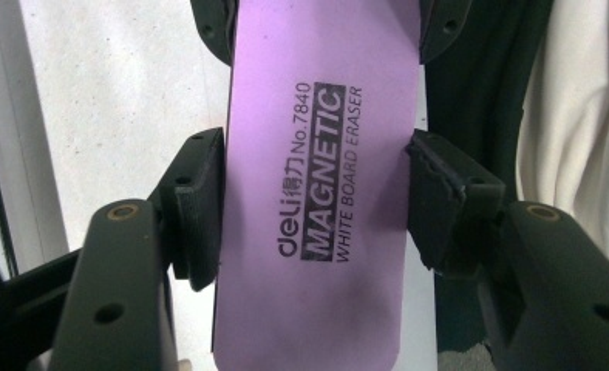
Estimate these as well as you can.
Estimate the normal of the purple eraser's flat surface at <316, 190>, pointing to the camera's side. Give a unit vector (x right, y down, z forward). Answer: (0.11, 0.06, -0.99)
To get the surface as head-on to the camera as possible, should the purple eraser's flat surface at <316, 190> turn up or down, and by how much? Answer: turn it up by 4 degrees
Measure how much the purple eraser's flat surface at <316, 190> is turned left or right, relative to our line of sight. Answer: right by 8 degrees
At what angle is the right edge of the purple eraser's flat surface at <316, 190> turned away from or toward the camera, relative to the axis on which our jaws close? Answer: away by 4 degrees
